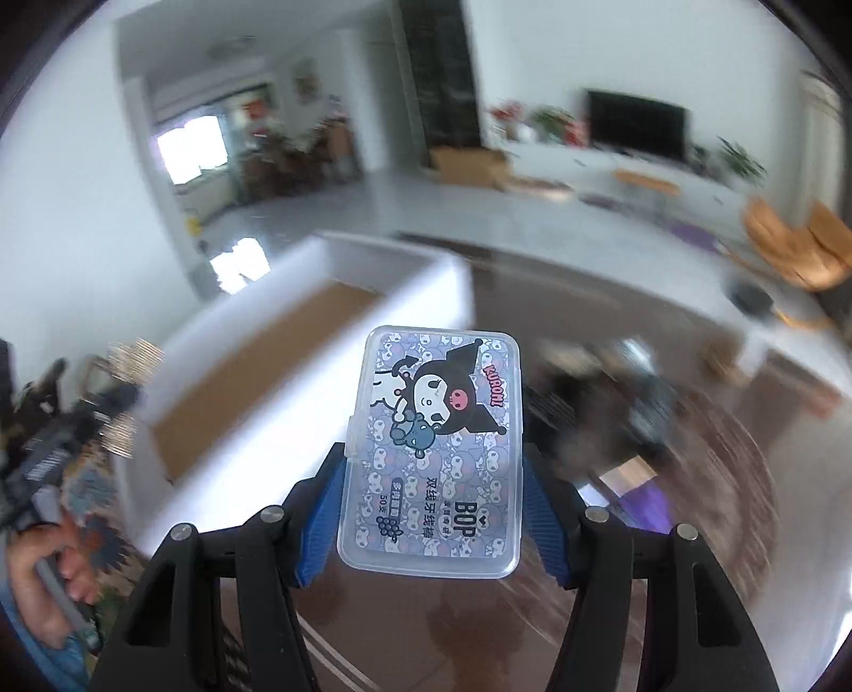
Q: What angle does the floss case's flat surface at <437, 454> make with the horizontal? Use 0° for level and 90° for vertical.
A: 22°.
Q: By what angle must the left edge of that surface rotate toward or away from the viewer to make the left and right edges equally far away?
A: 0°.
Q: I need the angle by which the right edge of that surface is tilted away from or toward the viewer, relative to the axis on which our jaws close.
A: 1° toward the viewer.
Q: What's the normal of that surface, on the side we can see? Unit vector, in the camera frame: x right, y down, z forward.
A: (-0.03, -0.45, -0.89)
